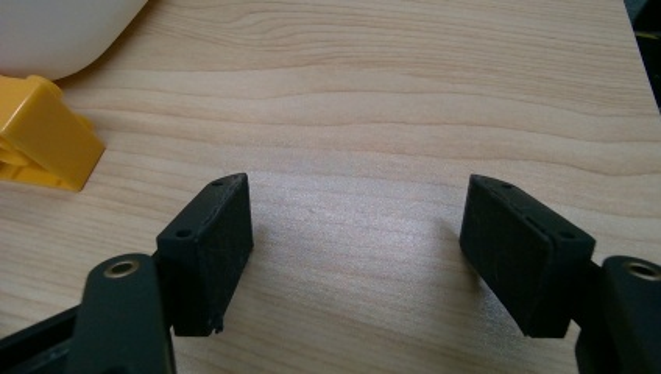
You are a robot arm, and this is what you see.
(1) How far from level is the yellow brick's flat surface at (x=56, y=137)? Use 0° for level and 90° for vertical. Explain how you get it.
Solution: Normal (right, down, forward): x=0.99, y=0.13, z=-0.06
Up: x=0.02, y=-0.47, z=-0.88
Result: 90 degrees
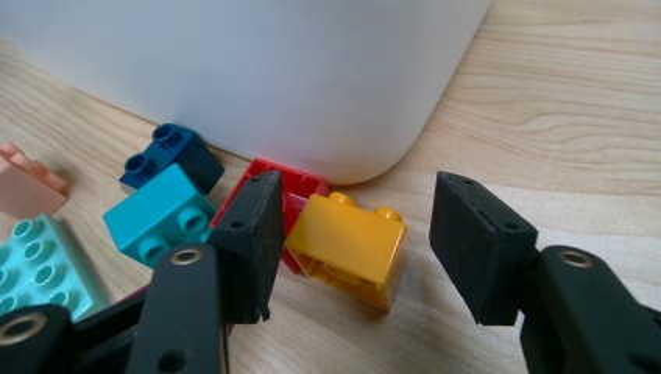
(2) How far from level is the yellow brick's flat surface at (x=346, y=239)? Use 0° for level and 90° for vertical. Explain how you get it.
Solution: Normal (right, down, forward): x=-0.17, y=-0.53, z=-0.83
Up: x=-0.19, y=-0.53, z=-0.83
Result: 1 degree
